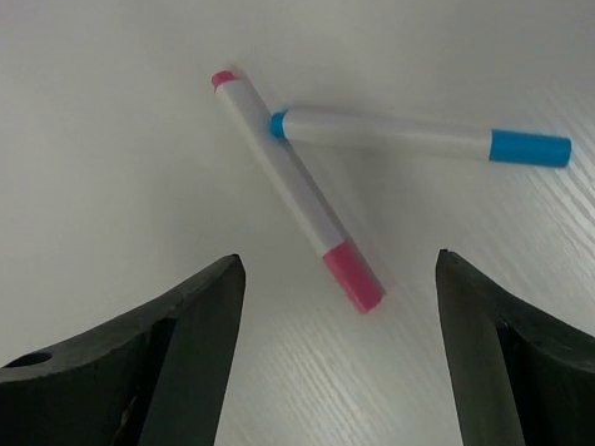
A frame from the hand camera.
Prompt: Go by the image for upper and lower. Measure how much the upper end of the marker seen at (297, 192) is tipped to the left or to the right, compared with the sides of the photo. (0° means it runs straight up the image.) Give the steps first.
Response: Ends: upper (219, 72); lower (373, 307)
Result: 33 degrees left

